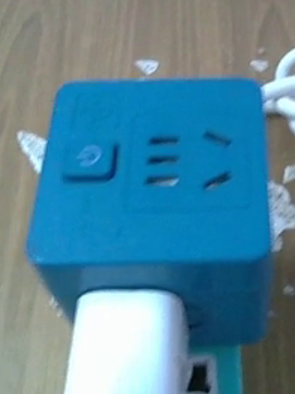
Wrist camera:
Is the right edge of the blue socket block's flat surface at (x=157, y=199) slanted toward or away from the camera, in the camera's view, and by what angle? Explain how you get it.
Normal (right, down, forward): (-0.12, -0.55, -0.83)
Result: 7 degrees toward
